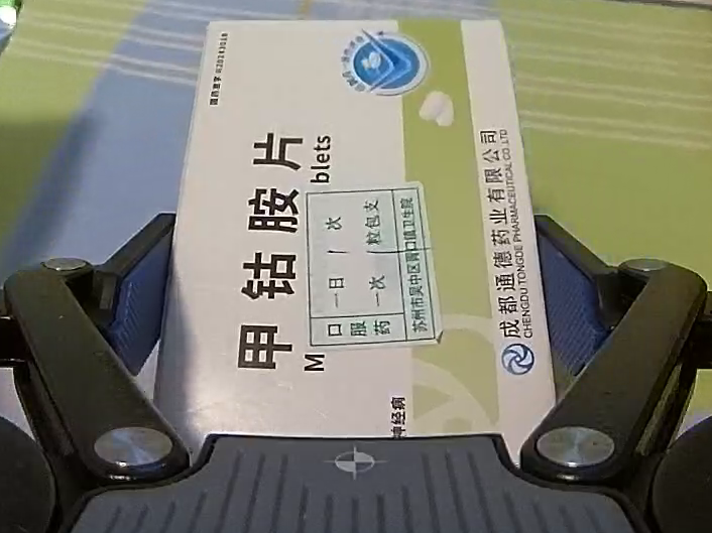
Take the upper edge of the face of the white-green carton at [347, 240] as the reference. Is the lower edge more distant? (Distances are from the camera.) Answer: nope
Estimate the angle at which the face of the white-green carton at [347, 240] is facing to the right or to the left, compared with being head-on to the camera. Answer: left by 2°
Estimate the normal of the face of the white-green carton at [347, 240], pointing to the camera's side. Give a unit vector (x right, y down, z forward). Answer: [-0.02, -0.43, -0.90]
